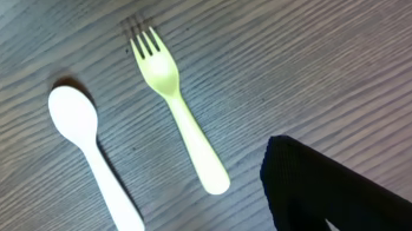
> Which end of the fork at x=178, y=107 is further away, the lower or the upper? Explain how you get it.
Ends: upper x=139, y=32; lower x=223, y=193
Axis, lower to upper (right, down, forward): (-0.35, -0.75, -0.56)
Result: Lower
